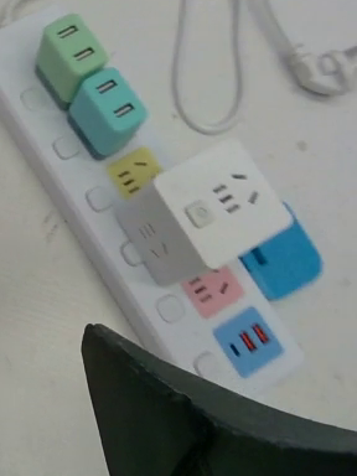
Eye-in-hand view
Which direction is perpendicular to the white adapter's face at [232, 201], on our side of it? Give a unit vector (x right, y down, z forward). (0.41, -0.25, -0.87)
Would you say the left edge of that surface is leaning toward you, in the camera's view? yes
